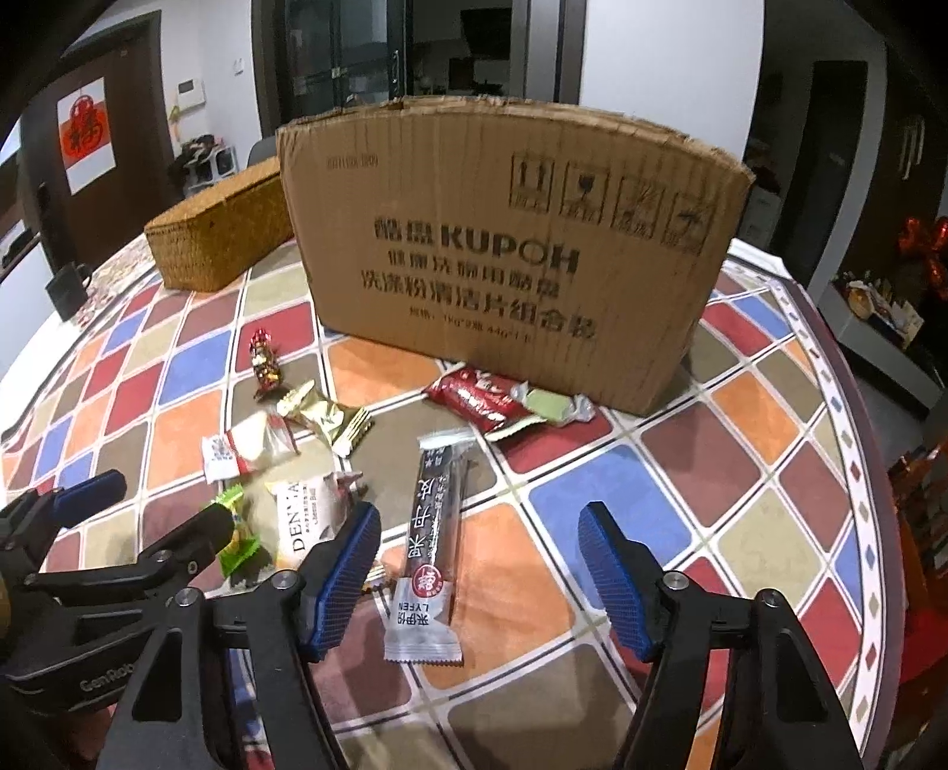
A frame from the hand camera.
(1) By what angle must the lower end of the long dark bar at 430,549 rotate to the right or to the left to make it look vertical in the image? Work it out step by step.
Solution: Ends: lower 415,664; upper 448,432
Result: Turn it to the right by 8°.
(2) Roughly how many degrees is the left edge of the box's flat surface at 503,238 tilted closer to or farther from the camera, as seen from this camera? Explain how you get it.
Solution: Normal (right, down, forward): [-0.36, 0.70, -0.62]
Result: Farther from the camera by 19°.
